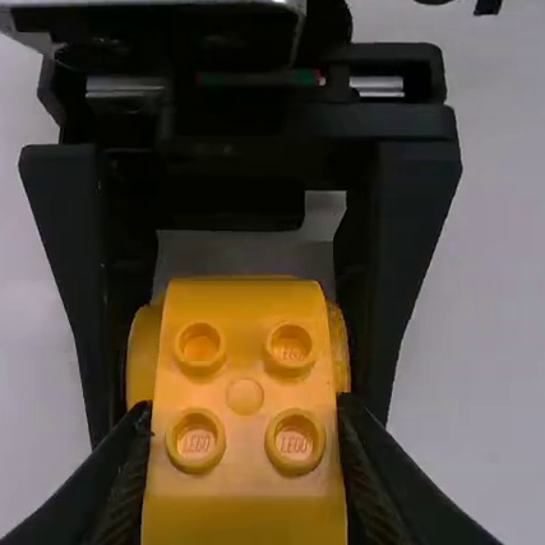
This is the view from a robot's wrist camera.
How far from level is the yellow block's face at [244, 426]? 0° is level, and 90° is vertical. 3 degrees.
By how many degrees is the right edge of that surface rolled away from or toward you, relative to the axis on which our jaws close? Toward me by 1 degree.
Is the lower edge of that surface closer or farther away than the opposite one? Closer.
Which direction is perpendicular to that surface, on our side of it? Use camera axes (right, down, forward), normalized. (0.03, -0.49, -0.87)
